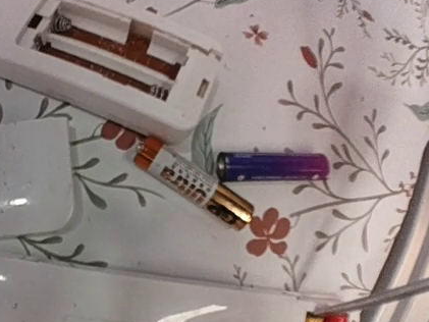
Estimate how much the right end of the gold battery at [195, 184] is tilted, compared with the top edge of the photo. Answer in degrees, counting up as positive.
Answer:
-33
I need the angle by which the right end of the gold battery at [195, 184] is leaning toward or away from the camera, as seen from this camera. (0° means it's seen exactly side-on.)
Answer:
11 deg away
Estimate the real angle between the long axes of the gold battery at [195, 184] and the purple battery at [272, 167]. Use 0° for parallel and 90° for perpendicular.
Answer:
33 deg
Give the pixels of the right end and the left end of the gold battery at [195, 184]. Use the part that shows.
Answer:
[250, 221] and [139, 149]
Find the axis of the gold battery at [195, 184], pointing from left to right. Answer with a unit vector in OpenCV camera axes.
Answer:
(0.82, 0.53, 0.19)
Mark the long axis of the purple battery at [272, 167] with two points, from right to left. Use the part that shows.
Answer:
[328, 168] and [216, 166]
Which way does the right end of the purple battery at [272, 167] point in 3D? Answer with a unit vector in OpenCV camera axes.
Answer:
(0.93, 0.00, 0.36)
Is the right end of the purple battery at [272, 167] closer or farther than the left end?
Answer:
farther
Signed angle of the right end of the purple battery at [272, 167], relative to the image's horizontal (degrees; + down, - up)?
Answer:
1
